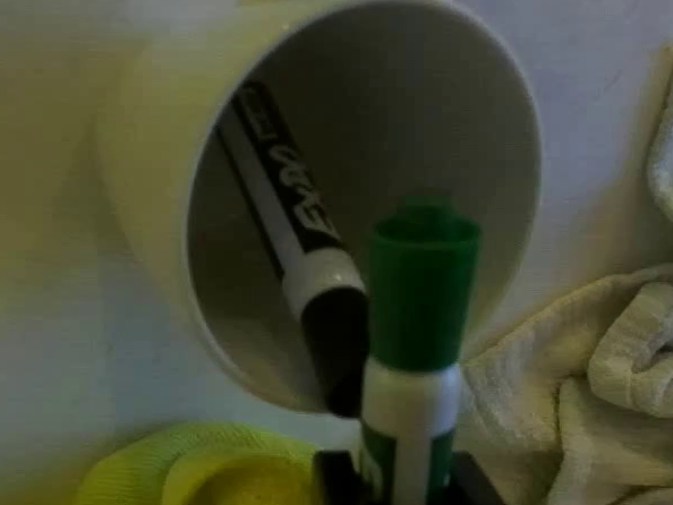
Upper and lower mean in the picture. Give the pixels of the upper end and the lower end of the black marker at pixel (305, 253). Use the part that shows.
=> (238, 86) and (368, 412)
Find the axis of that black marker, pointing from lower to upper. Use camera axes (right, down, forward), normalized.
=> x=-0.32, y=-0.72, z=0.61
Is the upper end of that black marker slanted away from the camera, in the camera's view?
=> Yes
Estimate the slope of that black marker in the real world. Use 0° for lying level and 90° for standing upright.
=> 59°
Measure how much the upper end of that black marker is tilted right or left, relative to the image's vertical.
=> Left by 22°
